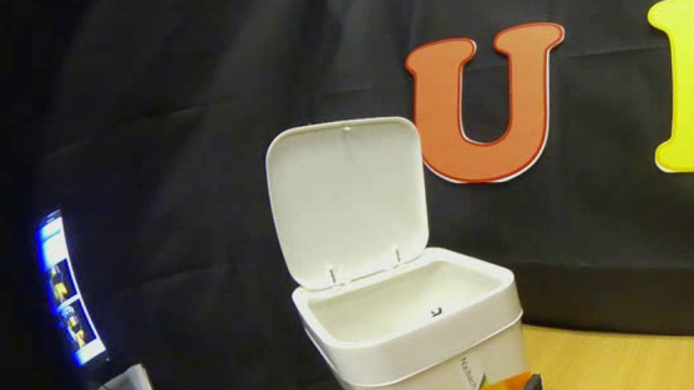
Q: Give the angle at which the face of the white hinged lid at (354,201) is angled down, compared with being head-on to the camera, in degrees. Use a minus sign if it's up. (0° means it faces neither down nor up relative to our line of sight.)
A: 7
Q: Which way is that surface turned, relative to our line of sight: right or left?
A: right
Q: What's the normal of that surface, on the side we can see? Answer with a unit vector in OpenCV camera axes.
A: (0.37, 0.10, -0.92)
